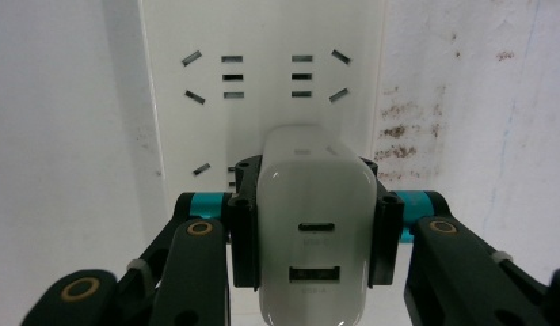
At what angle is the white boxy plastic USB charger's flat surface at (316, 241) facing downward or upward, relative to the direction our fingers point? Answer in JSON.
{"direction": "up", "degrees": 3}
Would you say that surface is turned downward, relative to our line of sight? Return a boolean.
True
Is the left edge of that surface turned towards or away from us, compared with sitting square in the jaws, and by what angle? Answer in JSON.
{"direction": "towards", "degrees": 1}
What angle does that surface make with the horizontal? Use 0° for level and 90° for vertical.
4 degrees.
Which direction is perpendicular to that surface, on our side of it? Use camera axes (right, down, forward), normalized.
(0.05, 0.25, -0.97)
